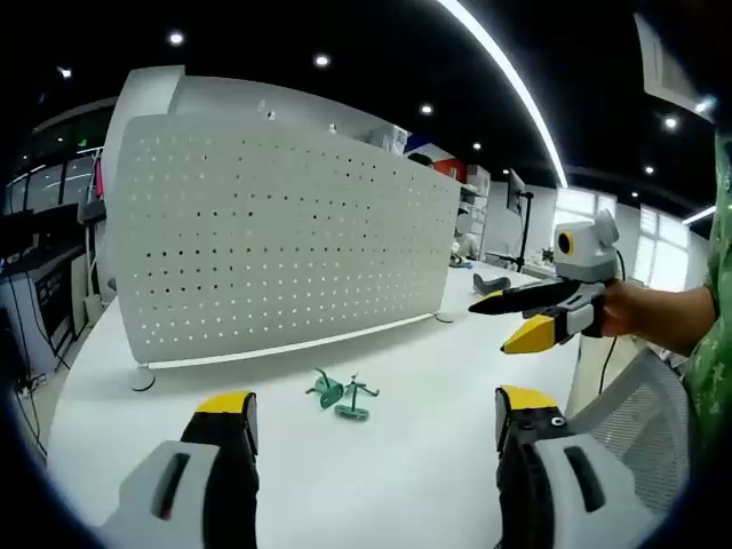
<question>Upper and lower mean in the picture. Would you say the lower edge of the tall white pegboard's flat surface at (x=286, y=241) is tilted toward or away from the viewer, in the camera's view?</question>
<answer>Away from the viewer.</answer>
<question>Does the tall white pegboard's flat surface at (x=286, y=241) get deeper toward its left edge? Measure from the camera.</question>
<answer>No.</answer>
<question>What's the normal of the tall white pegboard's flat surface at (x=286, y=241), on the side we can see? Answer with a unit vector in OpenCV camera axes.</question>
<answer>[0.59, 0.26, -0.76]</answer>
